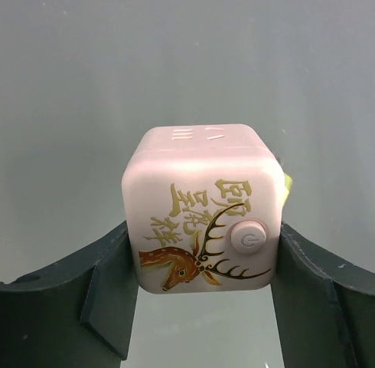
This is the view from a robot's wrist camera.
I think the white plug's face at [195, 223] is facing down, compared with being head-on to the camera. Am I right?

yes

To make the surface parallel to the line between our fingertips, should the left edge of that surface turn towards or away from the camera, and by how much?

turn it away from the camera by 3 deg

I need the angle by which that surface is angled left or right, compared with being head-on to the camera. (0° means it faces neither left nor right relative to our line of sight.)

right by 1 deg

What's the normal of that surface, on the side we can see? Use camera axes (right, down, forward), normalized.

(-0.01, 0.35, -0.94)

